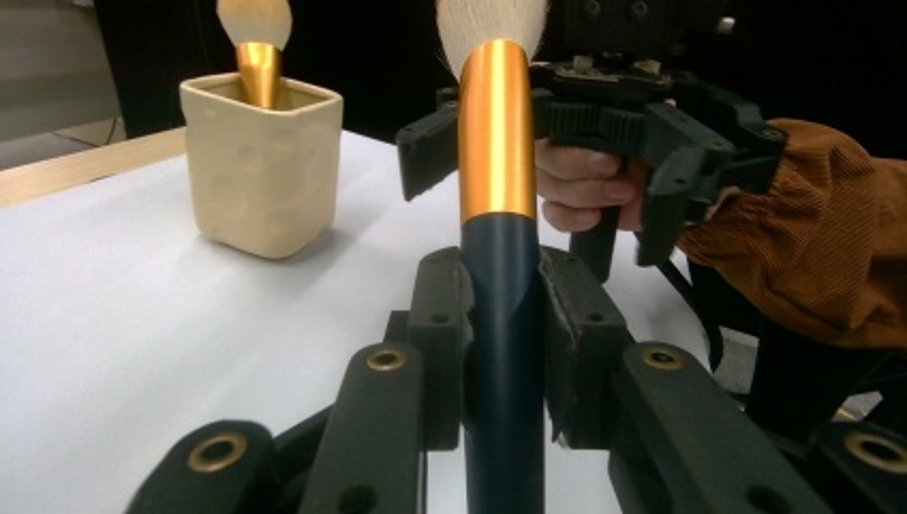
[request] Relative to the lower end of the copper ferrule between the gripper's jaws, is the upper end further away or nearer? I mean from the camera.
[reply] Further away.
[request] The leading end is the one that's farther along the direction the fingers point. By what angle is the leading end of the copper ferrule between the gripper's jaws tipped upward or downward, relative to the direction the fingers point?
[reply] Up by 55 degrees.
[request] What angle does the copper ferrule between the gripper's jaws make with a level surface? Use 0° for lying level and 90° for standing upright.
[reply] 40 degrees.
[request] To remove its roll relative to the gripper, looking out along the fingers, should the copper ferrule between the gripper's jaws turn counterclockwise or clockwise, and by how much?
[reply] Turn it CW by 1 degree.
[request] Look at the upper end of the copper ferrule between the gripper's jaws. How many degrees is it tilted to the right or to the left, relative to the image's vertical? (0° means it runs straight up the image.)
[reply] Left by 3 degrees.
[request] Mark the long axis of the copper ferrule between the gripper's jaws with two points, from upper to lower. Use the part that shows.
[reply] <492, 40> and <500, 220>
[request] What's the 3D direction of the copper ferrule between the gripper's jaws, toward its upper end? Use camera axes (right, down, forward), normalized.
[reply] (-0.01, -0.95, 0.30)
